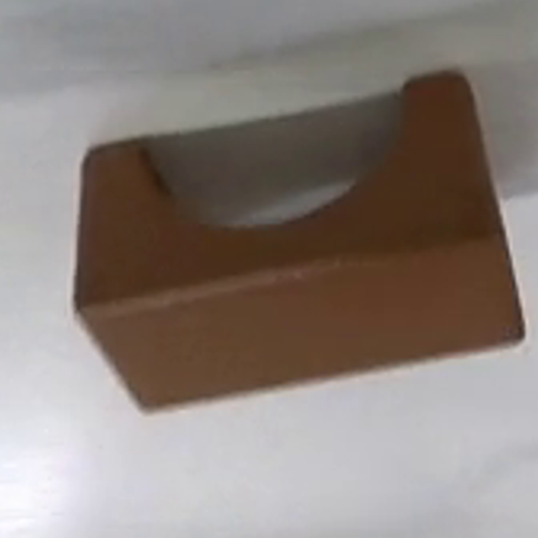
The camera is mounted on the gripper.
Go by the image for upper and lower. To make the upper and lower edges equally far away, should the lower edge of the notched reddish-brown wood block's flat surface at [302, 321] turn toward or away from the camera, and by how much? turn it toward the camera by 56 degrees
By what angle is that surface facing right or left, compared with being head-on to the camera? right by 6 degrees
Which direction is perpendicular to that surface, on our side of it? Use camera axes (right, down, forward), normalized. (0.04, 0.81, -0.59)
